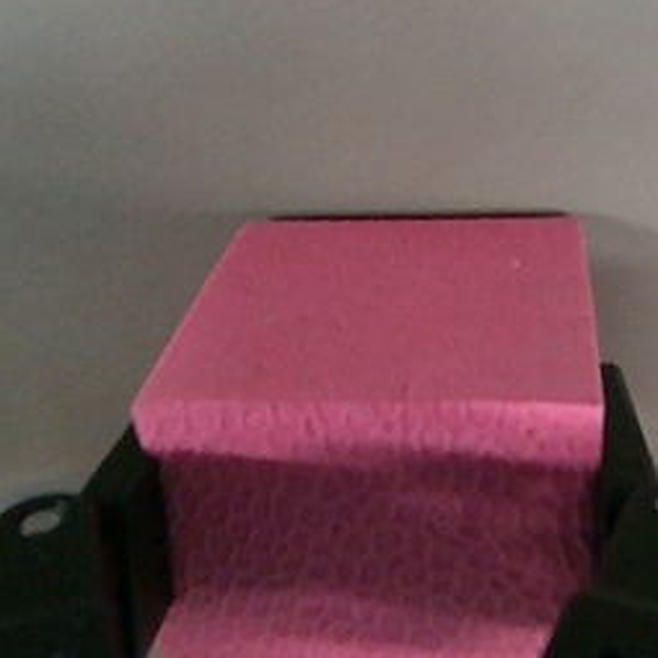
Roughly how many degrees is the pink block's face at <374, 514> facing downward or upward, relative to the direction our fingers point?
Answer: Downward by 5°.
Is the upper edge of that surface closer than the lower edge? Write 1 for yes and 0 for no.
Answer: 1
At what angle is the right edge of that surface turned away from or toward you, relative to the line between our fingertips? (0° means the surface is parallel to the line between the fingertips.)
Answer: Toward me by 5°.
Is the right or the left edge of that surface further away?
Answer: The left edge.
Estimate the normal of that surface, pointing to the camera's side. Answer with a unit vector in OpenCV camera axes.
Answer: x=-0.19, y=0.45, z=-0.87
